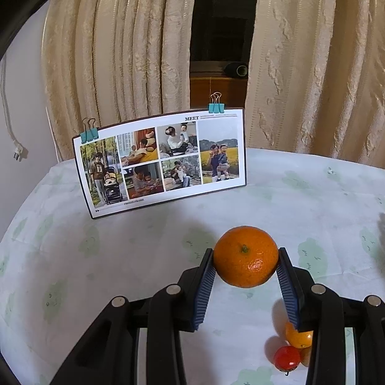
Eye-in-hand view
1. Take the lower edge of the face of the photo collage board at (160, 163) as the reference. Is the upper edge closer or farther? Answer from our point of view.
closer
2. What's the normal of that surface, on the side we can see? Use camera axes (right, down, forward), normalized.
(0.17, 0.32, -0.93)
